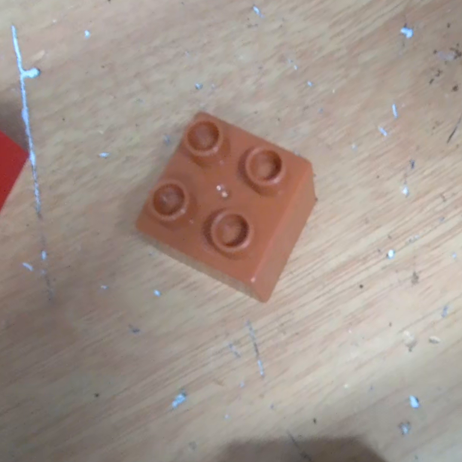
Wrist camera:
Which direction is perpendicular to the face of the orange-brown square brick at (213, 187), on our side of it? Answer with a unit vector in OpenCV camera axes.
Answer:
x=-0.22, y=-0.39, z=-0.90
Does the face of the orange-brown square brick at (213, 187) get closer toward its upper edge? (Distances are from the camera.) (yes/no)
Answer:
No
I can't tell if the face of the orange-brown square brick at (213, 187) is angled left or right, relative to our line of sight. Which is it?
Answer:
Left
